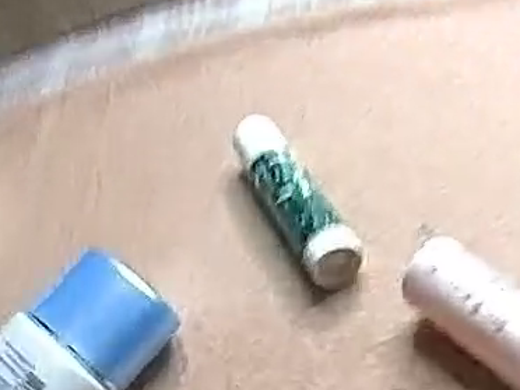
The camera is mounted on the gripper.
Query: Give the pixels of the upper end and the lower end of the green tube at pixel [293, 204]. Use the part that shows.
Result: [242, 119] and [344, 291]
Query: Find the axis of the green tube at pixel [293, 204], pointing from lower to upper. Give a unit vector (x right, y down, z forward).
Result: (-0.33, -0.60, 0.73)
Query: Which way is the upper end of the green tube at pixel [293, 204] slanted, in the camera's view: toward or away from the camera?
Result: away
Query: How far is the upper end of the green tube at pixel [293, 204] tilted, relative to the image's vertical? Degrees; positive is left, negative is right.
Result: 31
